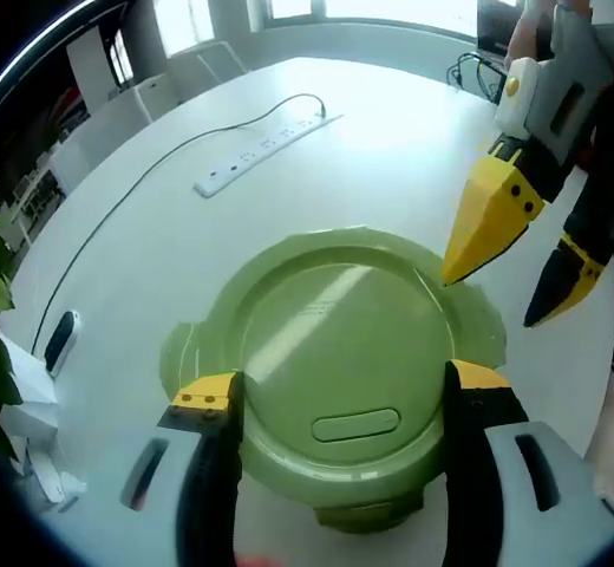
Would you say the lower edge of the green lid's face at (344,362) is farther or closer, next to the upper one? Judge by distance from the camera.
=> closer
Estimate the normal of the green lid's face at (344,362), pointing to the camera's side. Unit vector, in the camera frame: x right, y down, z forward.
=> [-0.13, -0.47, -0.87]
